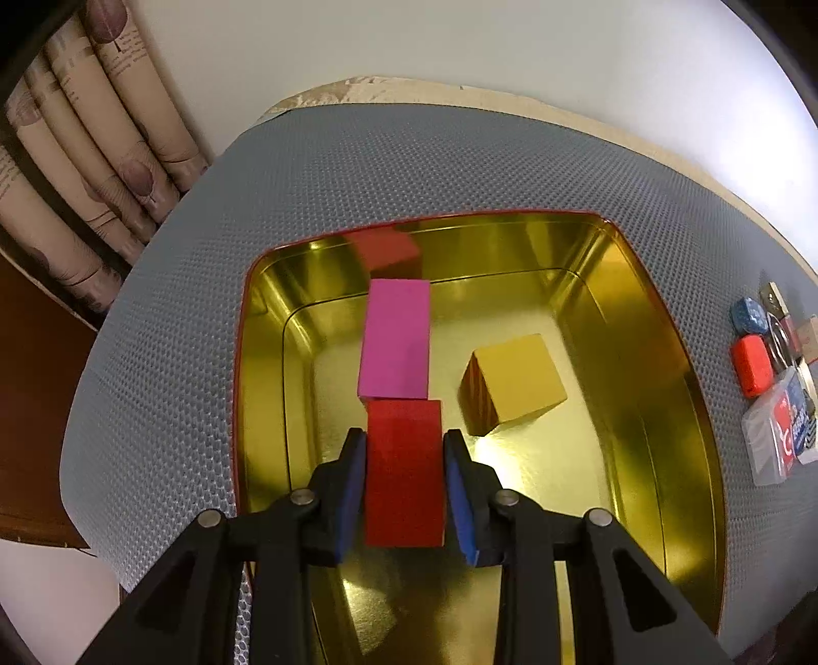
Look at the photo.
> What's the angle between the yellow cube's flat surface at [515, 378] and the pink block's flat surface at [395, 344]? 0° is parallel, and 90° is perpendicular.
3°
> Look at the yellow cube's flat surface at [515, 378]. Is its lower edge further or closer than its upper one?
Closer
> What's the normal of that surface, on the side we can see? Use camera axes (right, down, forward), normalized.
x=-0.09, y=-0.46, z=-0.88
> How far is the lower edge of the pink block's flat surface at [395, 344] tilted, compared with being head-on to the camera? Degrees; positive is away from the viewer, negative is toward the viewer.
-25
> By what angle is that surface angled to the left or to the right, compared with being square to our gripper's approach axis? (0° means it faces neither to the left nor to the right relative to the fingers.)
5° left
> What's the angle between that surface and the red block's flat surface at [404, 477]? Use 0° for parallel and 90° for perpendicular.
1°
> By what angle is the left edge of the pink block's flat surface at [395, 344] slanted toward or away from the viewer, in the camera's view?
5° away
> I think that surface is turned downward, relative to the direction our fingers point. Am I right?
No
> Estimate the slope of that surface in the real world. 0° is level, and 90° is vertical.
1°
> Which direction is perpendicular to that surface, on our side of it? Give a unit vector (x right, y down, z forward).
x=-0.04, y=-0.45, z=-0.89
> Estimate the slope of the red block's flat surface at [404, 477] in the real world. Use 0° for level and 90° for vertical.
1°
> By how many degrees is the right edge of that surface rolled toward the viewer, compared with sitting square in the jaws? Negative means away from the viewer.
5
